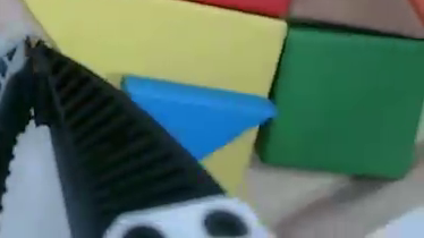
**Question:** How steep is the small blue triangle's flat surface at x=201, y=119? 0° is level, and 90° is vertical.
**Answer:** 8°

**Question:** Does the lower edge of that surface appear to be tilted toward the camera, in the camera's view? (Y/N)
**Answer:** N

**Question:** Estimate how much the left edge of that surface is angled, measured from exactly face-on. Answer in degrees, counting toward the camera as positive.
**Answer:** 18

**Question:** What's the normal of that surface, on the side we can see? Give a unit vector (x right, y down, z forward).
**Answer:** (0.27, 0.60, -0.76)

